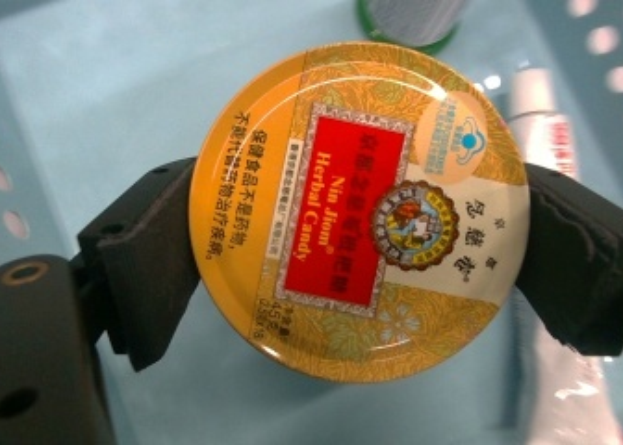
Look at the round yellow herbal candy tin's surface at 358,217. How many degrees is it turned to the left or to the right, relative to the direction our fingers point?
2° right.
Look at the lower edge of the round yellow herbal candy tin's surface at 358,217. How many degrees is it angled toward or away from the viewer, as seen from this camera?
0°.
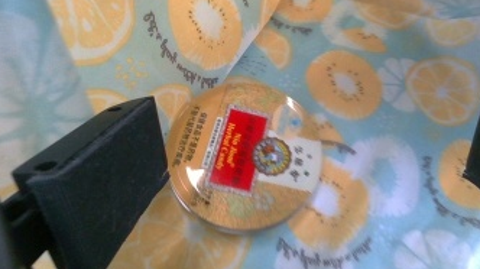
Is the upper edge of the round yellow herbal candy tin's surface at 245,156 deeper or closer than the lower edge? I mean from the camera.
Deeper.
